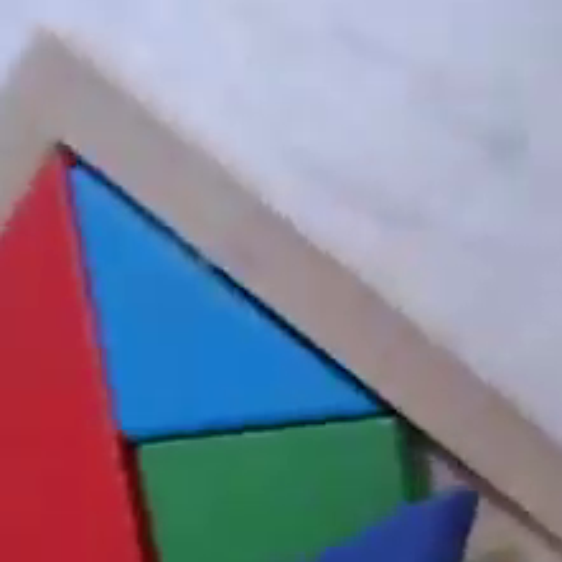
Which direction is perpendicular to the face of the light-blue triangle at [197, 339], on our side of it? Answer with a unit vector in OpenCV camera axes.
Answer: x=-0.46, y=-0.11, z=-0.88
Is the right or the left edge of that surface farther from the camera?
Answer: the left edge
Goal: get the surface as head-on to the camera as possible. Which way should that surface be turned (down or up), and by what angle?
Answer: turn it down by 4°
